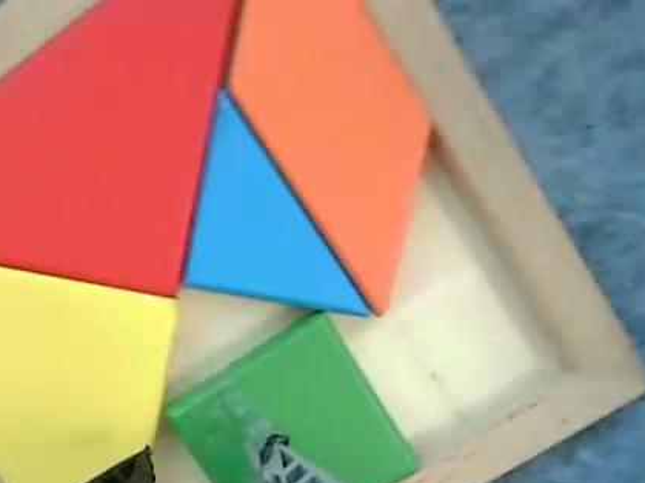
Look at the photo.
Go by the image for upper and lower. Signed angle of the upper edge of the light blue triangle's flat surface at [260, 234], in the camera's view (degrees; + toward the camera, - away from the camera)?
0
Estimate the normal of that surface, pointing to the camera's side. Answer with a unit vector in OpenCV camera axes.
[0.10, 0.02, -0.99]
